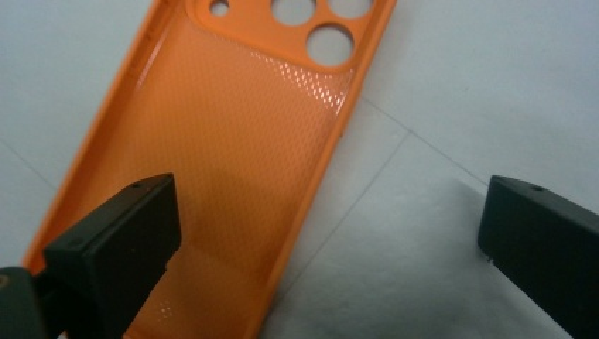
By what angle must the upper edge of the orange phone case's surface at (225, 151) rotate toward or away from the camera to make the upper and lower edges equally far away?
Turn it toward the camera by 11°.

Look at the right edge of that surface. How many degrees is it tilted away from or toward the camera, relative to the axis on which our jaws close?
Toward by 4°.

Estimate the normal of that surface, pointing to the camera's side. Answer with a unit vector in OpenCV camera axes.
[-0.06, -0.13, -0.99]

